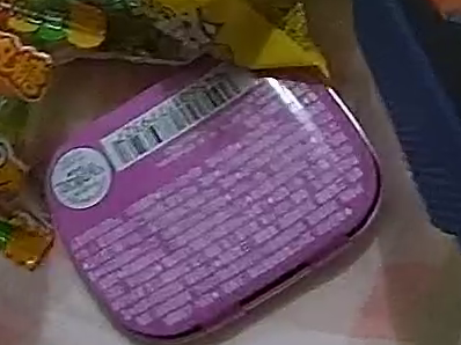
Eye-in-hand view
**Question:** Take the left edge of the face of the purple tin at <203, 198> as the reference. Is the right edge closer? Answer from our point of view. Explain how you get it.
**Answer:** Normal (right, down, forward): (-0.17, -0.15, -0.97)
Result: Yep.

